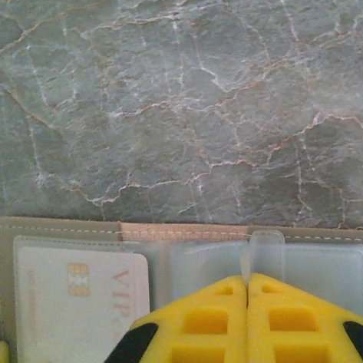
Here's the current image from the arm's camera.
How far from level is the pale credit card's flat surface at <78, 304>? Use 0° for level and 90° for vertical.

6 degrees.

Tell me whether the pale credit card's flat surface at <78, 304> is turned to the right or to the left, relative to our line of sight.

Left.

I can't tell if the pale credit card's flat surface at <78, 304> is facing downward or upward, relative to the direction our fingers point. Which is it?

Up.

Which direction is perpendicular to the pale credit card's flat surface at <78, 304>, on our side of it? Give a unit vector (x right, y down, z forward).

(-0.42, -0.02, -0.91)

